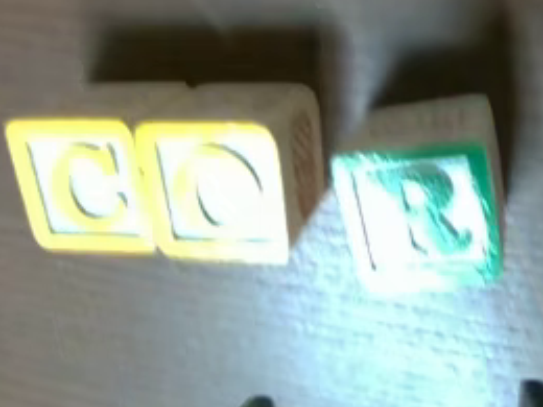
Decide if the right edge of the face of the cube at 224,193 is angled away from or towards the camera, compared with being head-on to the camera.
Towards

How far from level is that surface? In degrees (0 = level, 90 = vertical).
2 degrees

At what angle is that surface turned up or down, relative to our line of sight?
Down by 23 degrees

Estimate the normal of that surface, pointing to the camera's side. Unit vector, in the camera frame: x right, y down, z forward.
x=-0.32, y=0.37, z=-0.87

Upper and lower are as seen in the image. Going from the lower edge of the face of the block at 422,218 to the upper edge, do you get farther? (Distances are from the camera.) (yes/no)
No

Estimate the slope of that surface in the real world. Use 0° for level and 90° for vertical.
3 degrees

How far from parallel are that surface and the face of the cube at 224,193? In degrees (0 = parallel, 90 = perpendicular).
4 degrees

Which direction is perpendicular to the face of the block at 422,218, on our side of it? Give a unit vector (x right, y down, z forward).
x=-0.28, y=0.43, z=-0.86

